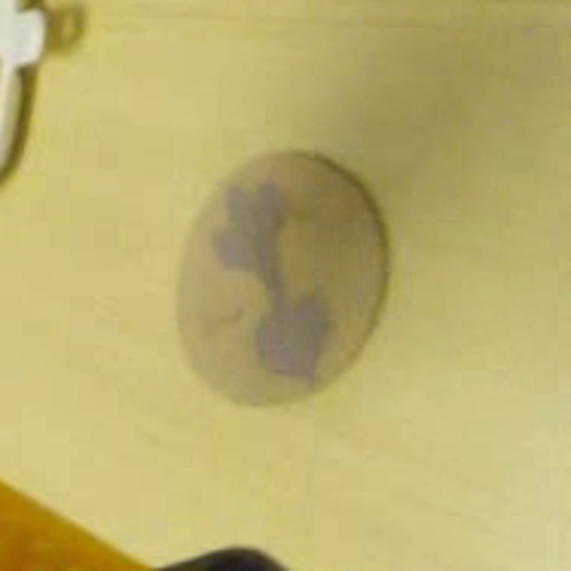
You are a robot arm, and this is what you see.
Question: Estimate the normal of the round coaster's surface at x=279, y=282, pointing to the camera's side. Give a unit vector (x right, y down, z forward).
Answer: (-0.59, 0.01, -0.80)

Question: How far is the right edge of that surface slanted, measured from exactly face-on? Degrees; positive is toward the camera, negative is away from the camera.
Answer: 37

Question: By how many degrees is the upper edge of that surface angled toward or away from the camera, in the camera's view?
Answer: 0°.

